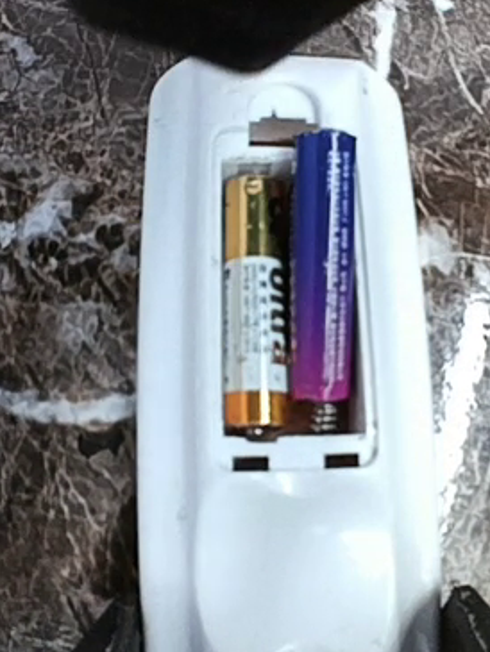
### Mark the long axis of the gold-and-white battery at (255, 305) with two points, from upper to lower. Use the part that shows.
(253, 175) and (259, 435)

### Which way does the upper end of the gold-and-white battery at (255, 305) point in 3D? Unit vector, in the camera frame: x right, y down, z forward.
x=-0.02, y=-0.97, z=0.24

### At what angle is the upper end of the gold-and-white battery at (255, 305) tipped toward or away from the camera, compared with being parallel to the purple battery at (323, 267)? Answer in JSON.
{"direction": "away", "degrees": 8}

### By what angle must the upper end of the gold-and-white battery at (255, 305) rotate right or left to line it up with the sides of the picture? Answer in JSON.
{"turn": "right", "degrees": 1}

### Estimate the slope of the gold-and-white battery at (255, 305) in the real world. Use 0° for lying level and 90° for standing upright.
1°

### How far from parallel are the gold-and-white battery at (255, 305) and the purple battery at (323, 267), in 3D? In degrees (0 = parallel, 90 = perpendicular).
8°

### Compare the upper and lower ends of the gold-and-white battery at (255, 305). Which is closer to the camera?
the lower end

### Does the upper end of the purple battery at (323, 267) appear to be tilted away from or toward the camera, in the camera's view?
away

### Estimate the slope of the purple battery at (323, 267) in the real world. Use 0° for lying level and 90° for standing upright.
9°

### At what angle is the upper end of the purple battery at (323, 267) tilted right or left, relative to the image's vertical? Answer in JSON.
{"direction": "none", "degrees": 0}

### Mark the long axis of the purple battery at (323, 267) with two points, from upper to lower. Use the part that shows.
(323, 131) and (323, 404)

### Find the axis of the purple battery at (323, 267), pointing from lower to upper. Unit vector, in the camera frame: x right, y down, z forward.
x=0.02, y=-0.99, z=0.10

